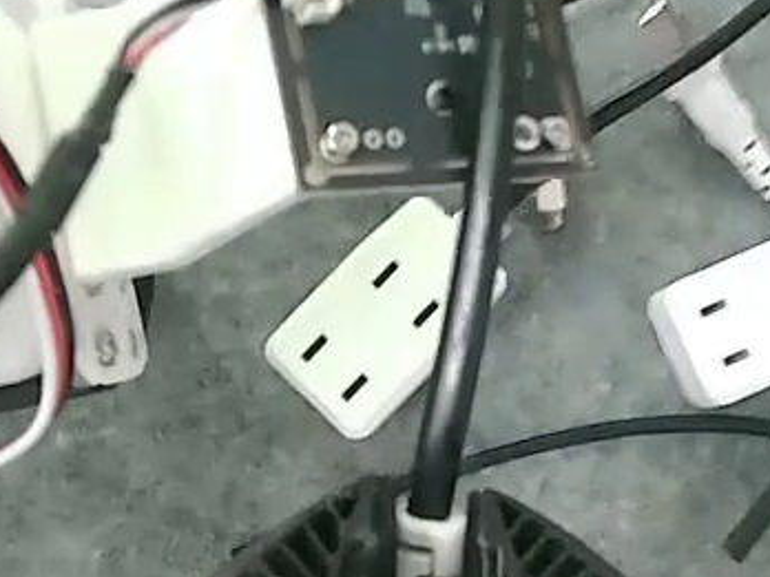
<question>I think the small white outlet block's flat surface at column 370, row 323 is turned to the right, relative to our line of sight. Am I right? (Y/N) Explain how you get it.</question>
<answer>Normal (right, down, forward): (-0.13, -0.19, -0.97)
Result: N</answer>
